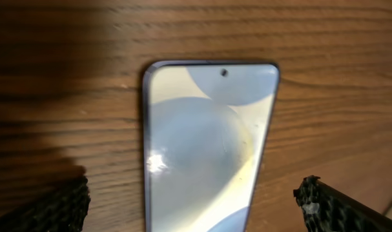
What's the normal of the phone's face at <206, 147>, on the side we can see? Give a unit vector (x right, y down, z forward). [0.45, 0.38, -0.81]
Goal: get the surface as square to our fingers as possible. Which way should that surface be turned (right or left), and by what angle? turn it left by 24°
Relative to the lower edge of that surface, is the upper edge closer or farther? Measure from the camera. closer
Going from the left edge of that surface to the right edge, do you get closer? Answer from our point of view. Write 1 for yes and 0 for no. 0
